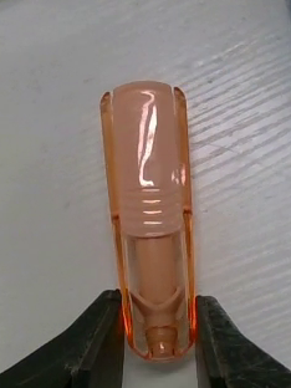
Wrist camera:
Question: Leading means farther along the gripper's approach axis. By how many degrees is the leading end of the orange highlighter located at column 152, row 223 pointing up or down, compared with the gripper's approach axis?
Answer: up by 38°

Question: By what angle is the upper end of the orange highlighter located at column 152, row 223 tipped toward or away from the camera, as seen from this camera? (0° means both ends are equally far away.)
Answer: away from the camera by 5°

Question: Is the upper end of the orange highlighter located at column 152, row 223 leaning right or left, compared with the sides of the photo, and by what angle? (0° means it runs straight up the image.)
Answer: left by 4°

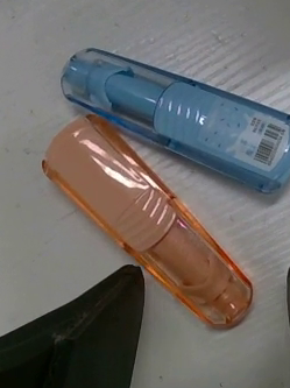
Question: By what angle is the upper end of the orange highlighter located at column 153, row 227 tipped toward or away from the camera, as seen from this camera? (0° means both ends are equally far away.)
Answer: away from the camera by 7°

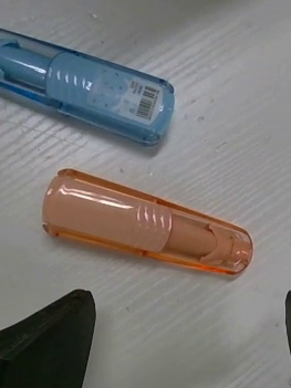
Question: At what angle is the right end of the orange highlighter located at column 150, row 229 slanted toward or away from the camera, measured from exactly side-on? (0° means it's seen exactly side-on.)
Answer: away from the camera by 6°

